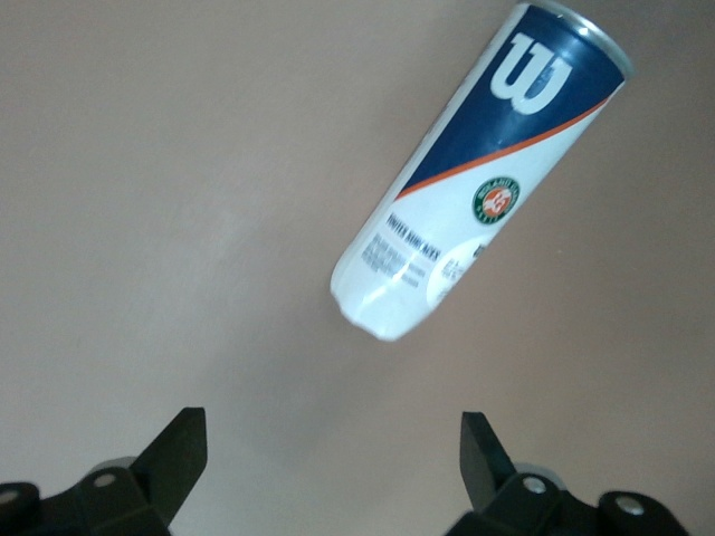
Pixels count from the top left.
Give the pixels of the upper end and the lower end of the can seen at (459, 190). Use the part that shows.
(586, 19) and (358, 327)

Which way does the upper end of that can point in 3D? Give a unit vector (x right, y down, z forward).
[0.53, -0.76, -0.37]

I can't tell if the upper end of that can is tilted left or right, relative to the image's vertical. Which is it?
right

